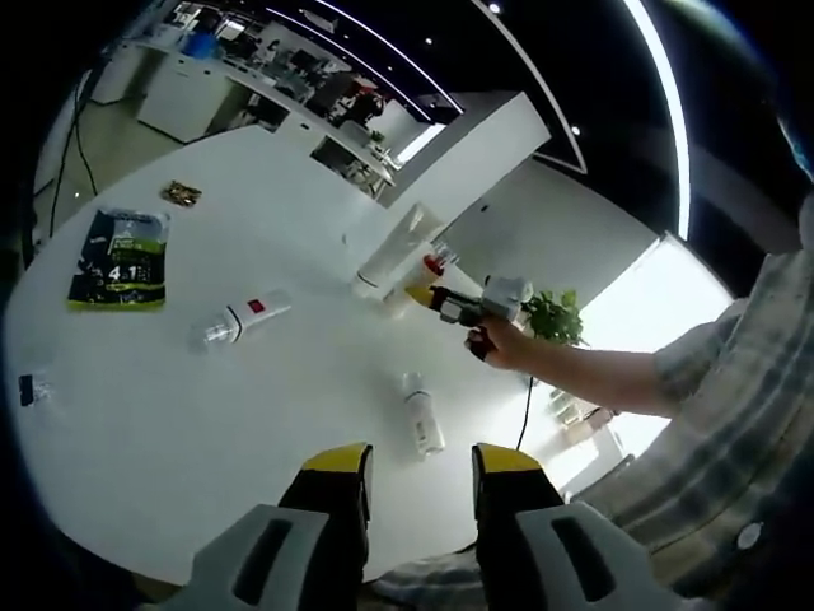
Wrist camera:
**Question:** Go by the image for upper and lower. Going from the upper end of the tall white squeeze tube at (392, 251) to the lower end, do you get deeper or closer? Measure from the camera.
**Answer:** deeper

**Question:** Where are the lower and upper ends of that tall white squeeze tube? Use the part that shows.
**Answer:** (356, 293) and (430, 212)

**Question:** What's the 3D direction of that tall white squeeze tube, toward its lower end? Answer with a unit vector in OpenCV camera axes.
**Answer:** (-0.66, 0.66, 0.35)

